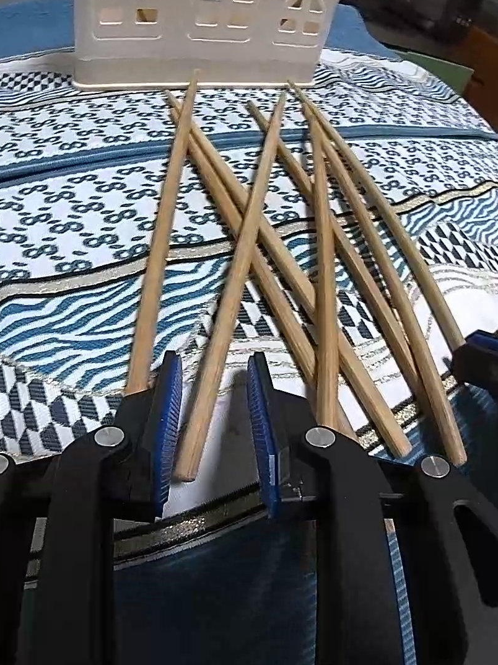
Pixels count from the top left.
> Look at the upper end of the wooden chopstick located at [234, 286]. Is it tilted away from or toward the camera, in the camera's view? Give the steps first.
Ends: upper [283, 90]; lower [182, 480]
Axis, lower to upper (right, down, forward): [0.19, -0.86, 0.48]
Result: away from the camera
